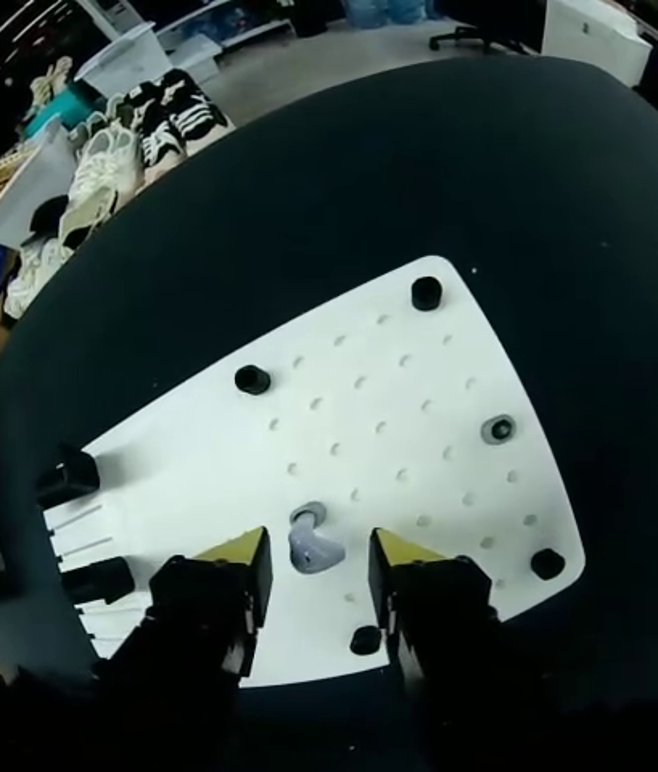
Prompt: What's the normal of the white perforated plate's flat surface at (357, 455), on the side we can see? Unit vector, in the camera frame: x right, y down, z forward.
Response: (-0.22, -0.18, -0.96)

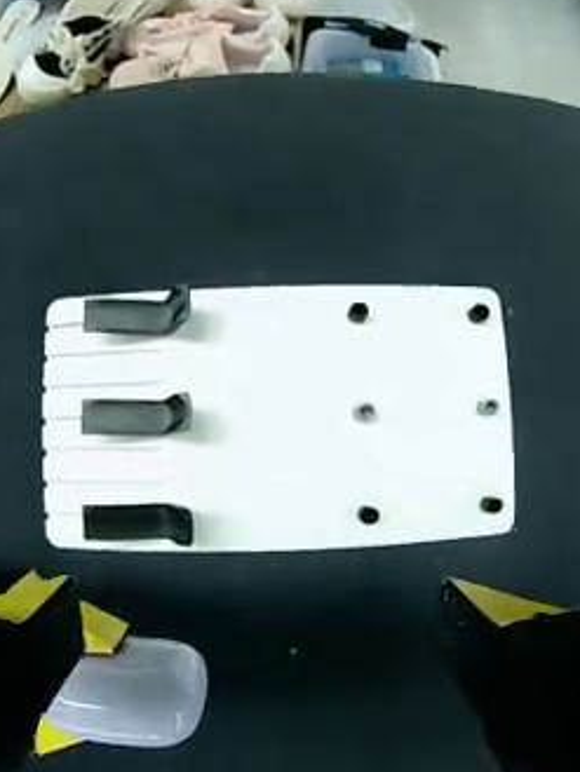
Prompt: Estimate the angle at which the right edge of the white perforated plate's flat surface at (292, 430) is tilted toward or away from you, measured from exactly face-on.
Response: 2° away from me.

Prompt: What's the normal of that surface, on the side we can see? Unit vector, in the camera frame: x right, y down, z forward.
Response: (0.03, -0.13, -0.99)

